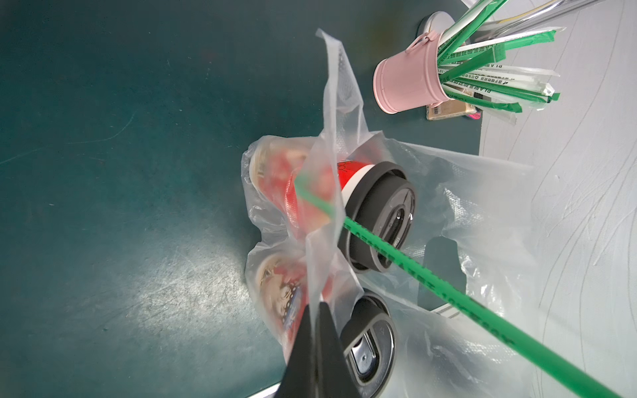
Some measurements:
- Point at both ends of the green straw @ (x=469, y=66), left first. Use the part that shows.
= (x=439, y=79) and (x=505, y=49)
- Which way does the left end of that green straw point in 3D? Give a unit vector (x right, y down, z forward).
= [-0.60, 0.04, 0.80]
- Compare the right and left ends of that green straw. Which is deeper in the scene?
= The left end.
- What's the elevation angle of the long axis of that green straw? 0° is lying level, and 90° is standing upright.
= 81°.
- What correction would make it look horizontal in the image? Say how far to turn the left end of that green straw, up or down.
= Turn it 25° up.
